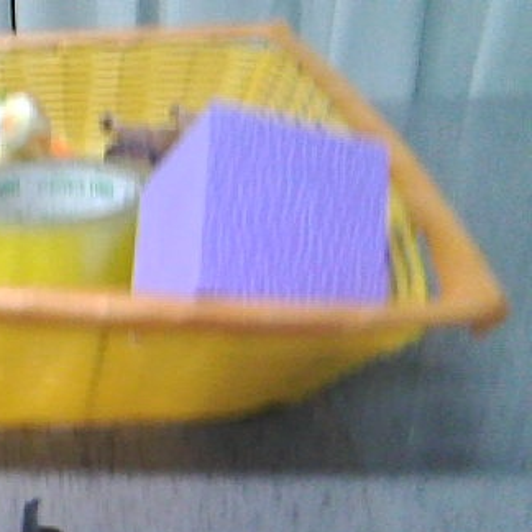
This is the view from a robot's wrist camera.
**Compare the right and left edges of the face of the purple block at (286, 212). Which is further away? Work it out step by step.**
Normal (right, down, forward): x=0.43, y=-0.30, z=-0.85
Result: the right edge

